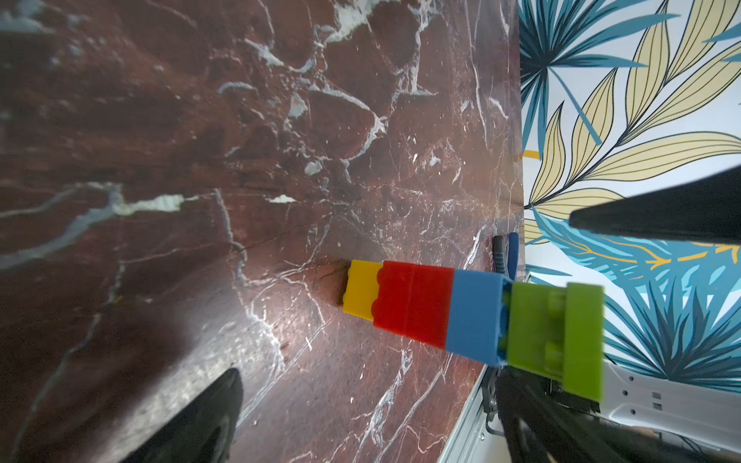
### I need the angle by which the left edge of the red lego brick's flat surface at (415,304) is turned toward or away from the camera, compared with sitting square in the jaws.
away by 43°

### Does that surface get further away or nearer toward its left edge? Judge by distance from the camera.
further away

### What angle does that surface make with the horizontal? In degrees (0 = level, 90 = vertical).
86°

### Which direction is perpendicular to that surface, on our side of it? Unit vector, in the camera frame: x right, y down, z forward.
x=-0.68, y=-0.25, z=-0.69

